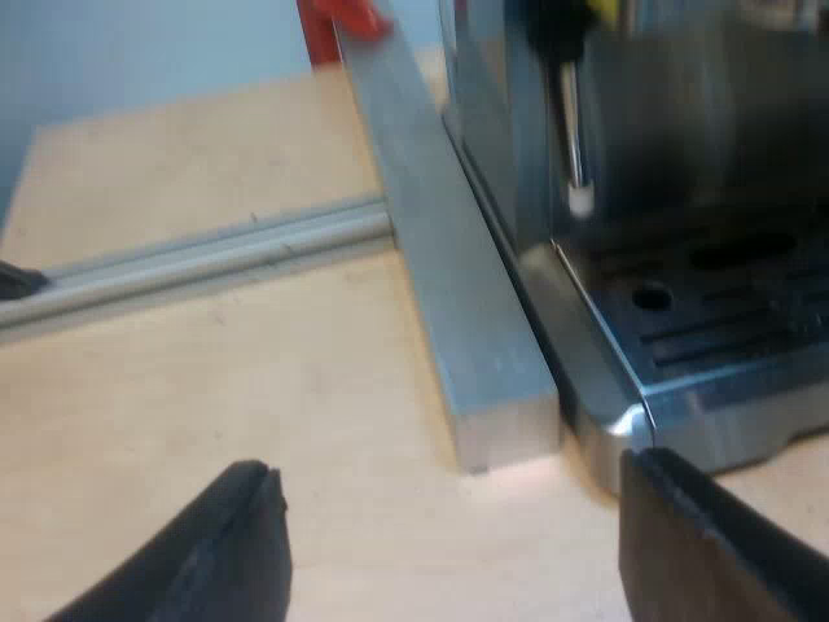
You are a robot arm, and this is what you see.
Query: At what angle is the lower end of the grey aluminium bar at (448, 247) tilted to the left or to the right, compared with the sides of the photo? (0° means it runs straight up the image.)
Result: 20° right
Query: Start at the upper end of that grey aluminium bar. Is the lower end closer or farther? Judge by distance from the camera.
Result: closer
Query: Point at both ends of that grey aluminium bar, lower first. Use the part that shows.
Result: (524, 460) and (367, 19)
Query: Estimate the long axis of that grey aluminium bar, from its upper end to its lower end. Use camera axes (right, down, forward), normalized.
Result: [0.19, 0.66, -0.73]
